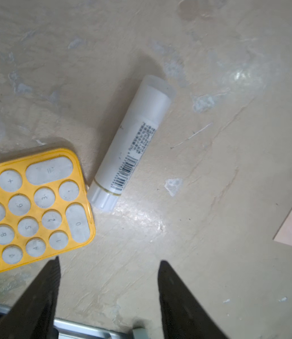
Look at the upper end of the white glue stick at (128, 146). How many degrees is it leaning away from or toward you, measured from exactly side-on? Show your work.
Ends: upper (163, 80); lower (95, 208)
Axis, lower to upper (right, down, forward): [0.51, -0.85, -0.14]
Result: toward by 6°
